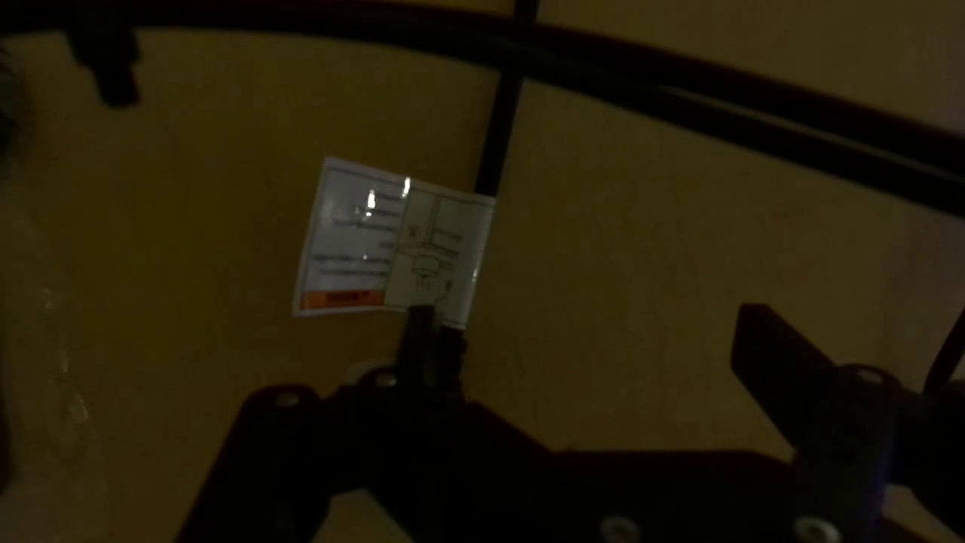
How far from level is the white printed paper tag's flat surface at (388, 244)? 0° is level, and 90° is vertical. 1 degree
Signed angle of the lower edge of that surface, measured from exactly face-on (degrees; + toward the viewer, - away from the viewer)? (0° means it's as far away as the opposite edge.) -5
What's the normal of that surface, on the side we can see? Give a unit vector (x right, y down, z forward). x=0.25, y=0.14, z=-0.96
